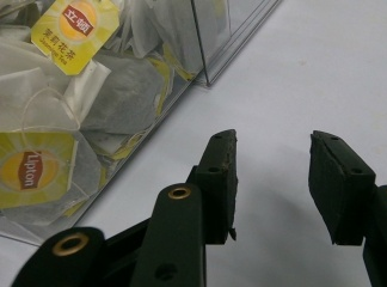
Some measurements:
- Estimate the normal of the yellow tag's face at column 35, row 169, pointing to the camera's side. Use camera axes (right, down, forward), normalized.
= (0.64, 0.39, -0.67)
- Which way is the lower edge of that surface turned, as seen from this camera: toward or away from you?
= Away from me
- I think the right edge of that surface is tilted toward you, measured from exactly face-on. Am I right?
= No
